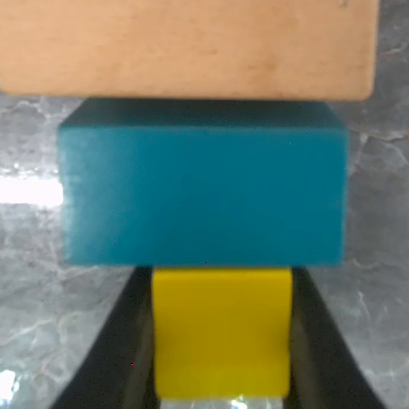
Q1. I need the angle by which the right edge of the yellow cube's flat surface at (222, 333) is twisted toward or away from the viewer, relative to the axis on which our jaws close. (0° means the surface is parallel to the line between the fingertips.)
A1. Away by 3 deg

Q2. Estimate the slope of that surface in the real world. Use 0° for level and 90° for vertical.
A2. 1 deg

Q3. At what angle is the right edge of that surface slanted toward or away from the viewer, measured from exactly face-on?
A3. Away by 4 deg

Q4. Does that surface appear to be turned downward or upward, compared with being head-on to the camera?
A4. Down

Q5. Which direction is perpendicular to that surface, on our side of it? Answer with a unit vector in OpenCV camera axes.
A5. (0.01, 0.47, -0.88)

